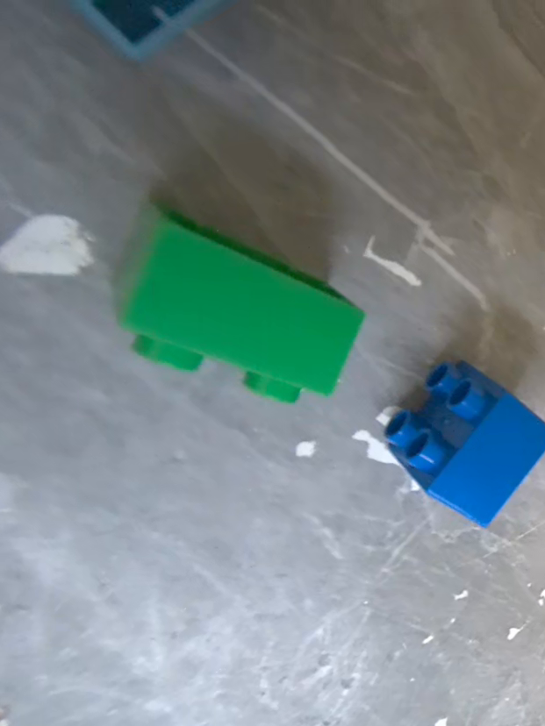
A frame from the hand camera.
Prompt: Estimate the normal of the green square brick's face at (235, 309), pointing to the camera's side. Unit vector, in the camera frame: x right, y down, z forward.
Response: x=0.14, y=0.23, z=-0.96

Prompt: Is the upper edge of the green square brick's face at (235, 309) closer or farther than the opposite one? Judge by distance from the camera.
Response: closer

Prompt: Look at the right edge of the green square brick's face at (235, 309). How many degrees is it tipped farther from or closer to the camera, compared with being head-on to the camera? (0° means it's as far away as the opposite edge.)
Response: farther by 6°

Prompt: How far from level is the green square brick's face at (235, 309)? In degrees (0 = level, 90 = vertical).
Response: 1°

